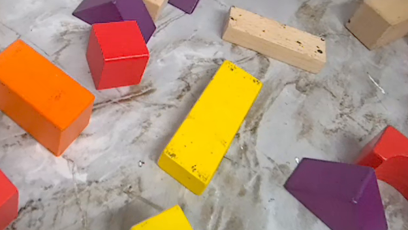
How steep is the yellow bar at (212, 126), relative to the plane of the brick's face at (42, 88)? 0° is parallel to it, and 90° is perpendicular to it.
6 degrees
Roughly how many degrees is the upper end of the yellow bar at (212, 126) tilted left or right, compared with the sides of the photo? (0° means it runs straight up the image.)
29 degrees right
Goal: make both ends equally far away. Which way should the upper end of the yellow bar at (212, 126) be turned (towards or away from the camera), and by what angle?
turn it 41 degrees towards the camera
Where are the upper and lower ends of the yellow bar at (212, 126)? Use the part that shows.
(243, 69) and (180, 182)
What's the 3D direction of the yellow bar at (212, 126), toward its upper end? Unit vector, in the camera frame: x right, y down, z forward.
[0.41, -0.64, 0.65]
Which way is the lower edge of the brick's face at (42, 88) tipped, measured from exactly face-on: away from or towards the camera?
towards the camera
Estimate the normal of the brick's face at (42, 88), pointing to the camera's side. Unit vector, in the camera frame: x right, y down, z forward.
[0.31, -0.49, -0.82]
